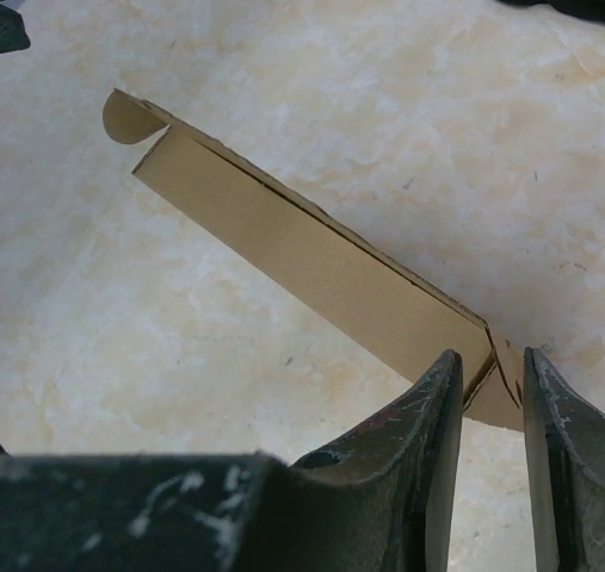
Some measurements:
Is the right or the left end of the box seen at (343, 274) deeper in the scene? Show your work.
Ends: right (536, 405); left (99, 106)
Axis, left to right (right, down, forward): [0.64, 0.49, -0.59]
Result: The left end
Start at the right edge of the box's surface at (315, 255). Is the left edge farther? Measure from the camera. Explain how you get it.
Normal (right, down, forward): [-0.62, -0.14, -0.77]
Result: Yep
